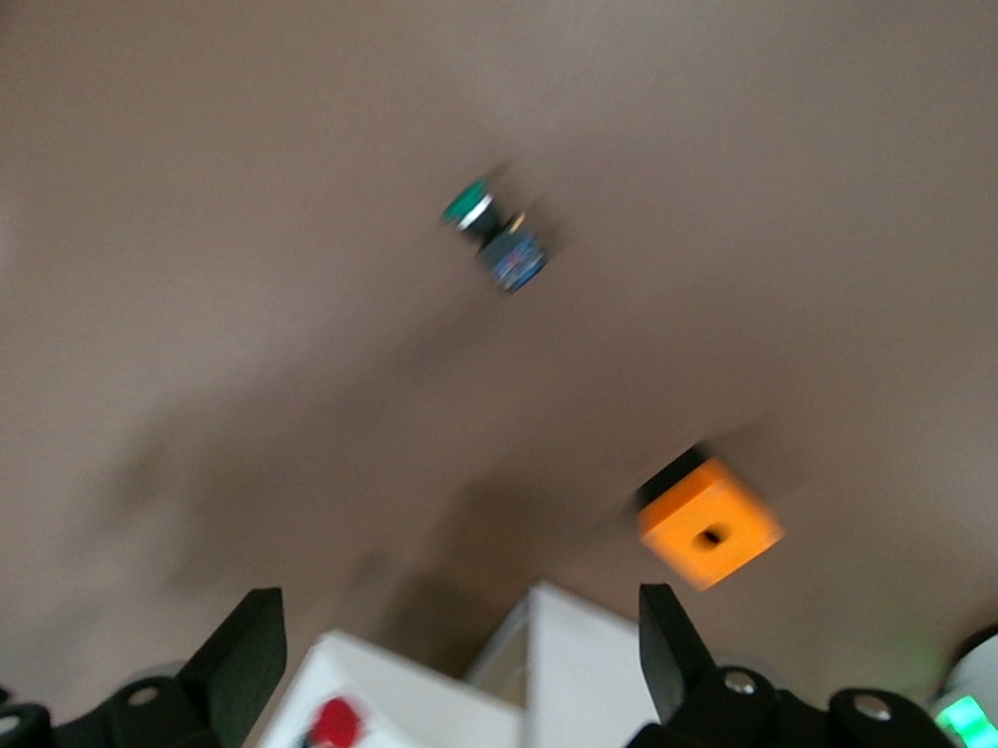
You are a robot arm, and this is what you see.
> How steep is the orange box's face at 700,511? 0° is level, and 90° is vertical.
1 degree
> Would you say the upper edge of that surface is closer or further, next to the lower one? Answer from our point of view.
closer
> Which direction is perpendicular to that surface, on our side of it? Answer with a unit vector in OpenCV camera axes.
(-0.09, 0.39, -0.92)
